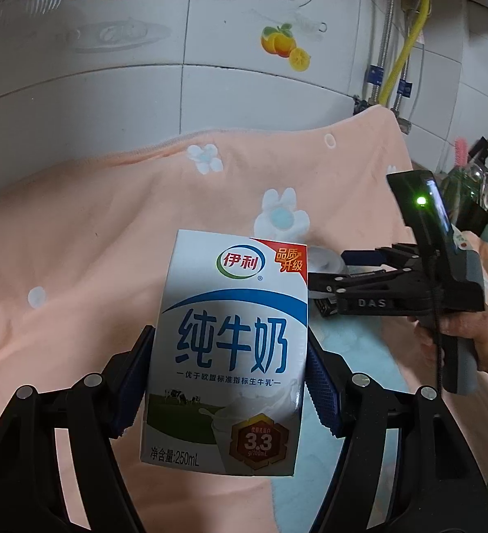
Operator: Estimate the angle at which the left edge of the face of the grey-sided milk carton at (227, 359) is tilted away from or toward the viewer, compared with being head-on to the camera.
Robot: Toward the viewer by 3°.
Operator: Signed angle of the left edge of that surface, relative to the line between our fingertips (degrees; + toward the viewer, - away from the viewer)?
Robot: 2
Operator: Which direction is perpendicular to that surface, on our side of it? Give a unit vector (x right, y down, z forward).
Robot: [0.11, -0.45, -0.89]
